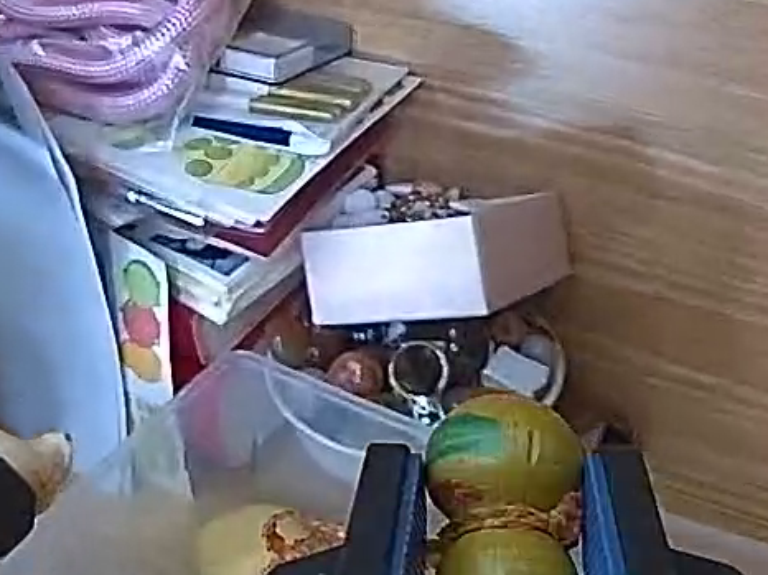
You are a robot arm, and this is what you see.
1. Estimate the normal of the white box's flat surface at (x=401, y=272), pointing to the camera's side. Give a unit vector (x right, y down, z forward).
[-0.53, 0.23, -0.81]
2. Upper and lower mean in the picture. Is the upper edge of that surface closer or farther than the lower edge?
closer
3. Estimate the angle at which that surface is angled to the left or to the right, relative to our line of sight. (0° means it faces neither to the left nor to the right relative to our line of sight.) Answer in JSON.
{"direction": "left", "degrees": 32}
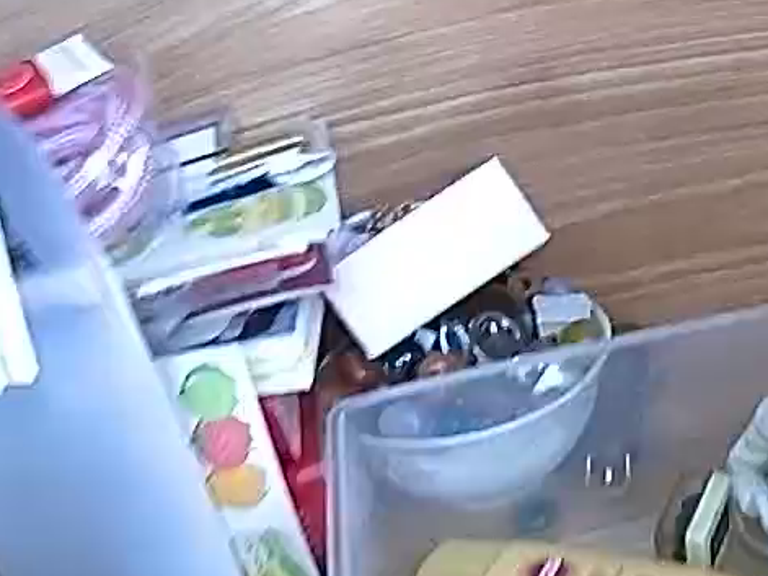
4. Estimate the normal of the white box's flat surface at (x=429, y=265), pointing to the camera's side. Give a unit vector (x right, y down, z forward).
[-0.05, 0.16, -0.99]
